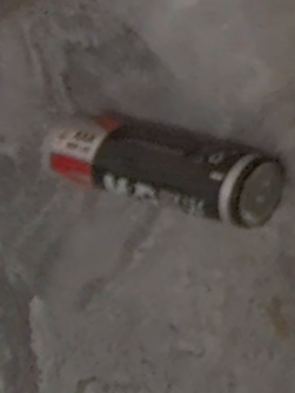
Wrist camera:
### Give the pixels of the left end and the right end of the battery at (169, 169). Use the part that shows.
(48, 135) and (279, 199)

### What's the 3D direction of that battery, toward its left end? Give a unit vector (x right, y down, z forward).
x=-0.68, y=-0.27, z=0.69

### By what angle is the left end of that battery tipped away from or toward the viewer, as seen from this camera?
44° away

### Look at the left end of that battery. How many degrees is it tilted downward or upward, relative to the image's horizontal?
15° up

